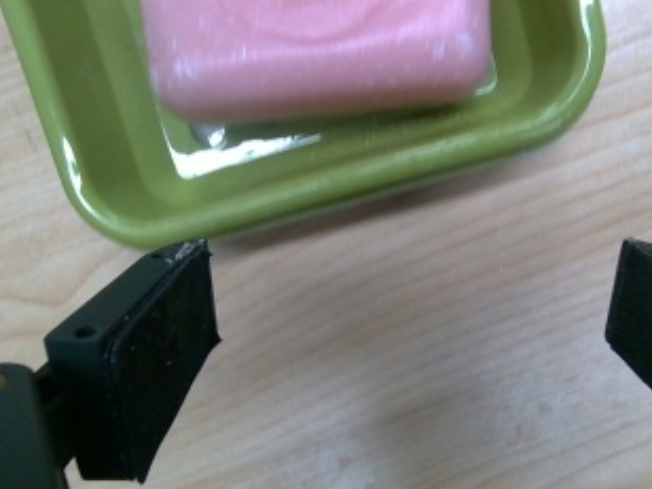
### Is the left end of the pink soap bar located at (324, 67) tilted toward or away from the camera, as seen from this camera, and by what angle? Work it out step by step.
Ends: left (151, 74); right (490, 61)
Axis, right to left (right, down, forward): x=-1.00, y=0.04, z=0.09
Result: 5 degrees away from the camera.

